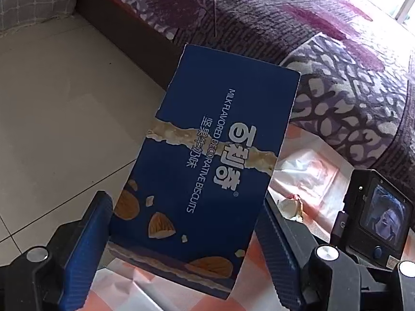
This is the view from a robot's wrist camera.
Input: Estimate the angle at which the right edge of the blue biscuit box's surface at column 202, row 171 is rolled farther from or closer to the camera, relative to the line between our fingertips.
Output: closer by 8 deg
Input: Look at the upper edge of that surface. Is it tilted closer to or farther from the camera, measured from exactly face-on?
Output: farther
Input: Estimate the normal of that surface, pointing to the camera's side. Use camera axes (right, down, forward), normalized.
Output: (-0.05, -0.23, -0.97)
